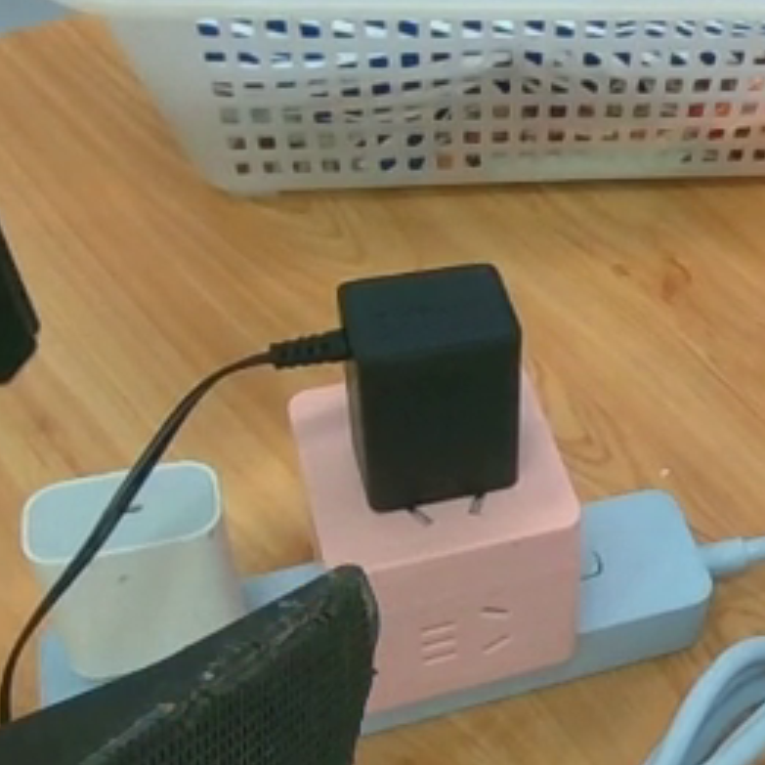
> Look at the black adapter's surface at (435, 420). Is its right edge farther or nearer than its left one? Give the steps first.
Normal (right, down, forward): x=0.15, y=0.69, z=-0.70
Result: Farther.
